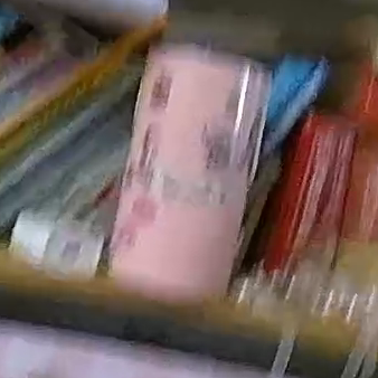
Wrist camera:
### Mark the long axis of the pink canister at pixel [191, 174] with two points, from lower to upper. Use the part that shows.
[168, 298] and [212, 49]

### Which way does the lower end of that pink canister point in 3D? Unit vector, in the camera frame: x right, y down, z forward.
x=-0.19, y=0.98, z=0.08

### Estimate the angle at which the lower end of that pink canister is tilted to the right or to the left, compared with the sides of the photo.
10° left

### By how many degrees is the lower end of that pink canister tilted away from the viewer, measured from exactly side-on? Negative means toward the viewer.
4

